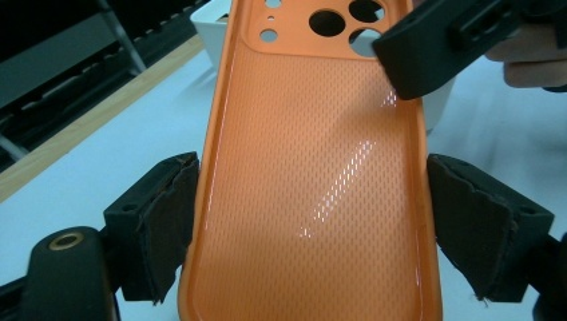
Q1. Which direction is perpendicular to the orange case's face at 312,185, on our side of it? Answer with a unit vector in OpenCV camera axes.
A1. (-0.01, -0.33, -0.95)

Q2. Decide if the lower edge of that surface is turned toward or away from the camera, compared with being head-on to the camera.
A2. toward the camera

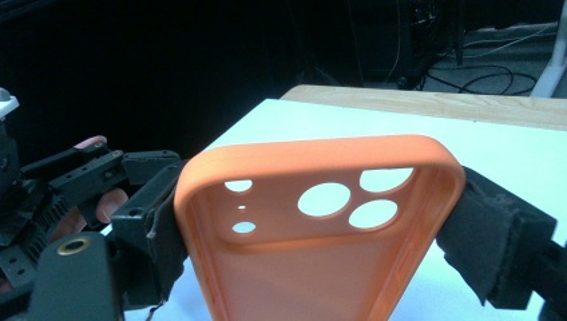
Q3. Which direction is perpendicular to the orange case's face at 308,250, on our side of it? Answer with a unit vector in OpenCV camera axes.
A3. (0.07, 0.55, -0.83)

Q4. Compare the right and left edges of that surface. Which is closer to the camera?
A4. the left edge

